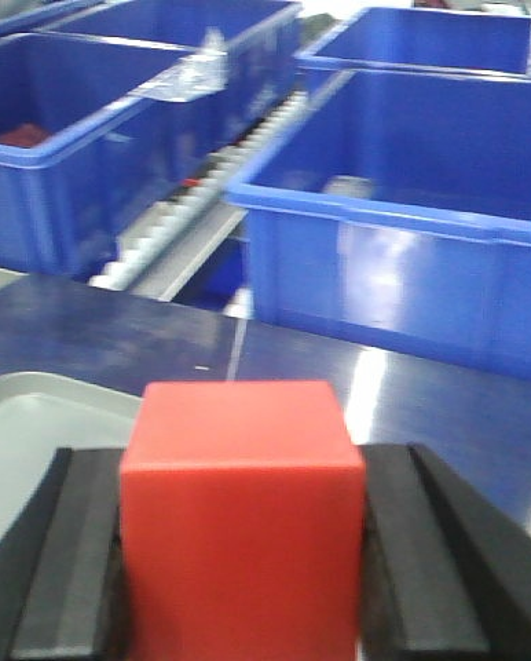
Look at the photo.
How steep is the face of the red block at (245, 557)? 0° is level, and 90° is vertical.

79°.

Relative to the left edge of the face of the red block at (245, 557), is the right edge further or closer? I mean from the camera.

Further.

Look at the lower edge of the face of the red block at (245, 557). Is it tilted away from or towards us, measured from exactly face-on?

Away.

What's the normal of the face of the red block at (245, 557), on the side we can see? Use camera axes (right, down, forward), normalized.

x=0.15, y=0.32, z=-0.94

